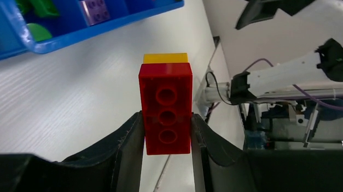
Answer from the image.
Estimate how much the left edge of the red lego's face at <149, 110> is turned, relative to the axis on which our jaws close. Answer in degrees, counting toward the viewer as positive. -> 2
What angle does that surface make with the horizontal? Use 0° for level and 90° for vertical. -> 65 deg
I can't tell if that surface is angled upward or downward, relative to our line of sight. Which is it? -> Down
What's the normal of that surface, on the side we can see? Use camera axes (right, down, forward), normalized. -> (0.01, 0.47, -0.88)
